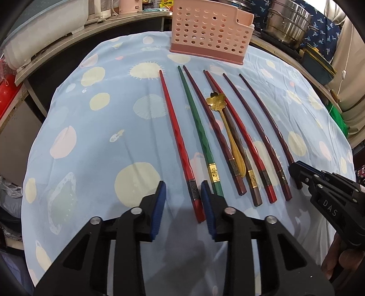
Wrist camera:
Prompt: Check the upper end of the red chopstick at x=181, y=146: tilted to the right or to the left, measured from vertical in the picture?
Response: To the left.

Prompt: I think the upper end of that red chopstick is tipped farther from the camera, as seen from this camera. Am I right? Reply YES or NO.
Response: YES

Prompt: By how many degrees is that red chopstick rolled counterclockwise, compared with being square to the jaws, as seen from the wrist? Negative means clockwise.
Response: 19

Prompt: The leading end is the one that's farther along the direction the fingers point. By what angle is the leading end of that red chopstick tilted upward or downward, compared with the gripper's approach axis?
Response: 46° upward.

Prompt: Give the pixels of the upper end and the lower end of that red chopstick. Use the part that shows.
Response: x=160, y=70 and x=202, y=221

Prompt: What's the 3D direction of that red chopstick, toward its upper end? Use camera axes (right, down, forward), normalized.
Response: x=-0.24, y=-0.85, z=0.47

